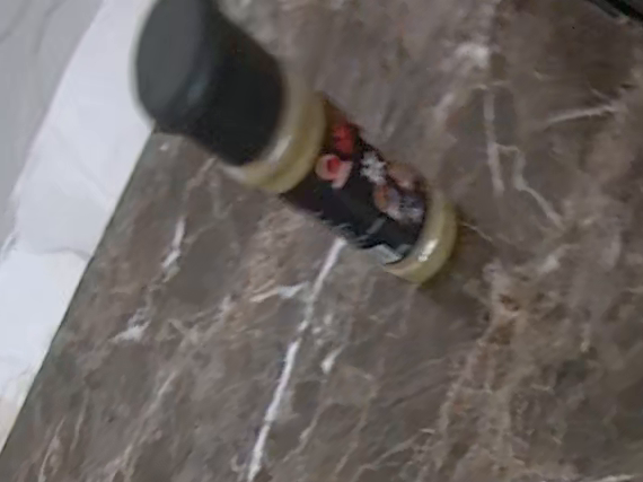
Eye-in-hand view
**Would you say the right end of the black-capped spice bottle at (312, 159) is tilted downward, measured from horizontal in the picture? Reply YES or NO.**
YES

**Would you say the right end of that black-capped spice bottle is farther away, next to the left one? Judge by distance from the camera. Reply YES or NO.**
YES

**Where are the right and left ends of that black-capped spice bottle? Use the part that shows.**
(451, 253) and (137, 40)

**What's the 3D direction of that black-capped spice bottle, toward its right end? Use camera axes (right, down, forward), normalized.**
(0.78, 0.35, 0.52)

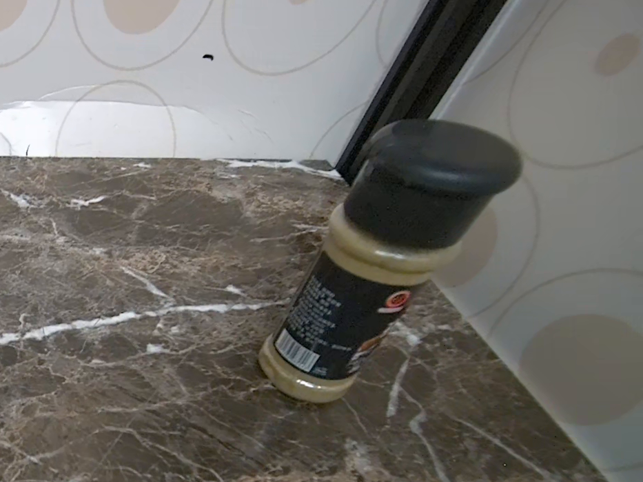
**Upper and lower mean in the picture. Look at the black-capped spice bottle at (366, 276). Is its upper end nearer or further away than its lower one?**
Nearer.

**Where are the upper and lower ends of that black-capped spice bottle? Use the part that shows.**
(464, 124) and (289, 395)

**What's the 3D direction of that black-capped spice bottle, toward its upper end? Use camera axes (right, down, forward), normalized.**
(0.34, -0.82, -0.46)

